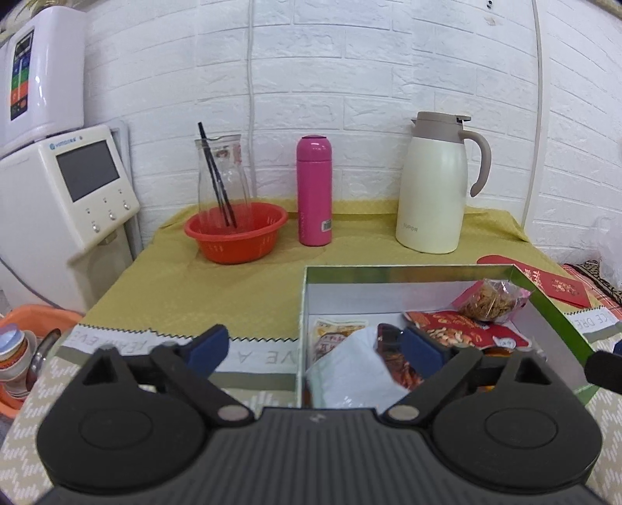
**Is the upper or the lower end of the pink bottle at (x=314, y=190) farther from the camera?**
Lower

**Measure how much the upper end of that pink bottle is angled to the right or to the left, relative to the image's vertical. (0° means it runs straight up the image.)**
3 deg left

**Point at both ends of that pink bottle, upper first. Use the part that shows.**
(x=312, y=134) and (x=317, y=246)

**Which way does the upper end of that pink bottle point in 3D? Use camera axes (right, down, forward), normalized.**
x=-0.05, y=-0.91, z=-0.40

